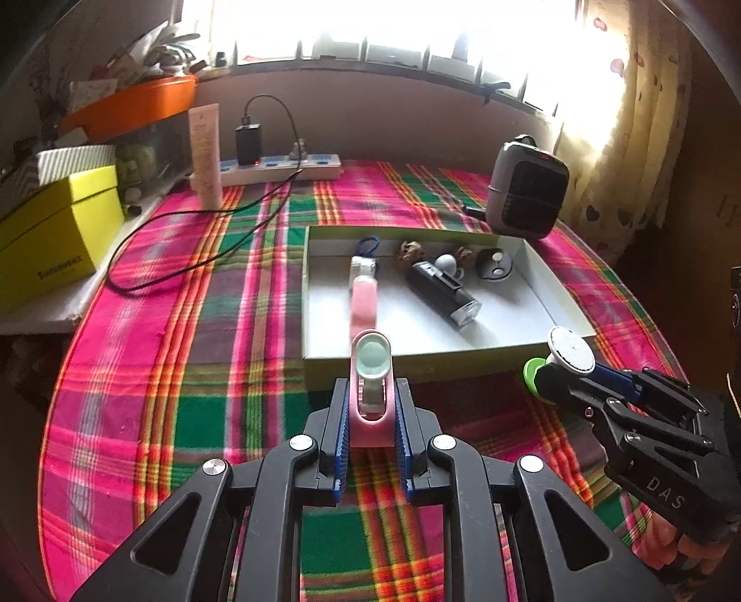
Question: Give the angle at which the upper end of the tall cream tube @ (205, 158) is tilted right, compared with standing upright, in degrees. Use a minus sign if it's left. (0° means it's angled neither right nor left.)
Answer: 3

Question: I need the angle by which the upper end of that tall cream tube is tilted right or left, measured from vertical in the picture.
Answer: left by 4°

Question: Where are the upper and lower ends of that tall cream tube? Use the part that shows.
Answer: (204, 105) and (211, 211)

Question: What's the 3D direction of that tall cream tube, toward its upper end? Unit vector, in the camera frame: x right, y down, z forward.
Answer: x=0.10, y=-0.78, z=-0.61

